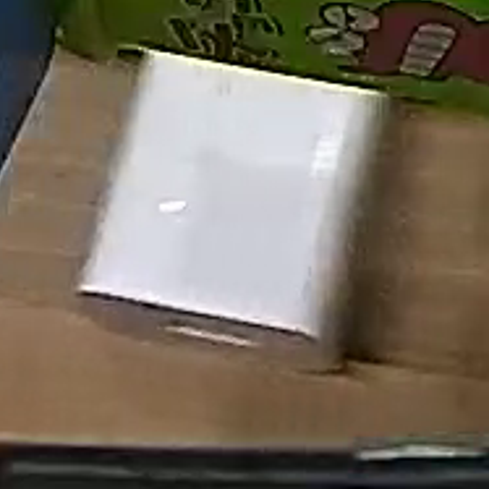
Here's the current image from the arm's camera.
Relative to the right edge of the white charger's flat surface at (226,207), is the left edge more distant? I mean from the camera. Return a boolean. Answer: true
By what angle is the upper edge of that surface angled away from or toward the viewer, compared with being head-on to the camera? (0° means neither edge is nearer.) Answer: away from the viewer by 17 degrees
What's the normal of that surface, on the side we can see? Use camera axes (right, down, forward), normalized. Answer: (-0.14, -0.27, -0.95)
